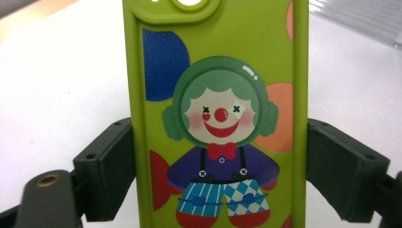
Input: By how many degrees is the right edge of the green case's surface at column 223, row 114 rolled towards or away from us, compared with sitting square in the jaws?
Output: 1° away from us
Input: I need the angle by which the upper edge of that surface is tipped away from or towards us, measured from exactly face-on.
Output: 8° towards us
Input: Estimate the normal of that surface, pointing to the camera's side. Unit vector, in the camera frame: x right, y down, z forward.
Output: [0.01, 0.13, -0.99]
